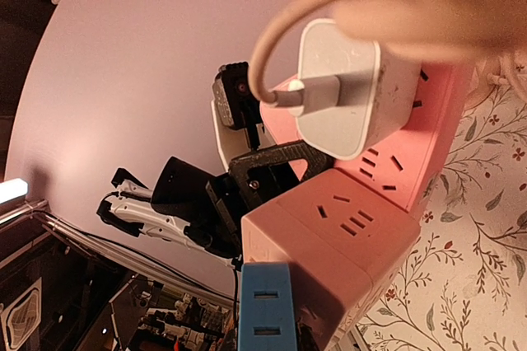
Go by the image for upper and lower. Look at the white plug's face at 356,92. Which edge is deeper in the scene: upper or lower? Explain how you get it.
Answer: Normal (right, down, forward): (-0.68, 0.38, -0.63)
Result: The lower edge.
